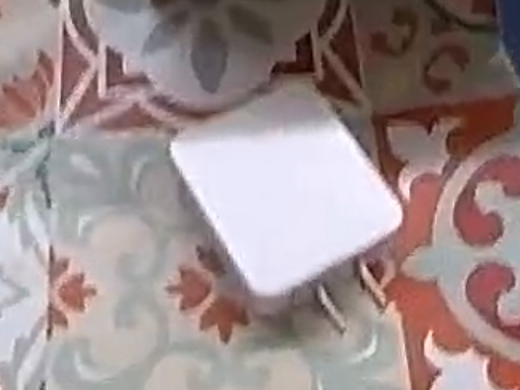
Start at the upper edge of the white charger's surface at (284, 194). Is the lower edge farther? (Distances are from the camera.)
No.
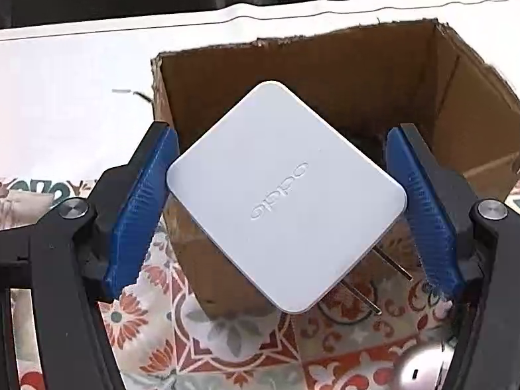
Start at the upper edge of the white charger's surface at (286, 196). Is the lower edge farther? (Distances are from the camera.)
No.
